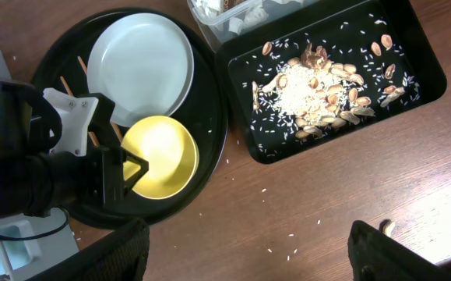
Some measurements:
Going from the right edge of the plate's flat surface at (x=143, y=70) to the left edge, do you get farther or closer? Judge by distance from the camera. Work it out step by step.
Normal (right, down, forward): [-0.22, -0.04, -0.98]
Result: farther
